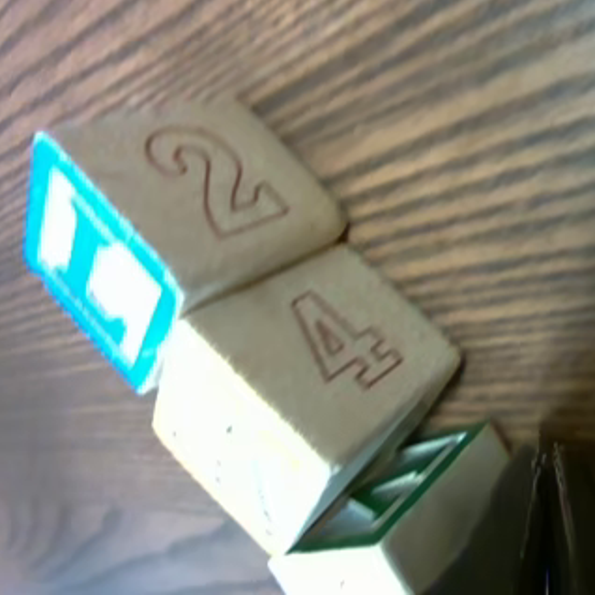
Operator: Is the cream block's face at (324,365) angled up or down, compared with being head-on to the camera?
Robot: up
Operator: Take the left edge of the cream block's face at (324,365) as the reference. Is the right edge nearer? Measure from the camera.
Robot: no
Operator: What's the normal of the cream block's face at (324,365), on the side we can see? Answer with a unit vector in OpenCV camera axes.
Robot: [0.24, -0.59, -0.77]
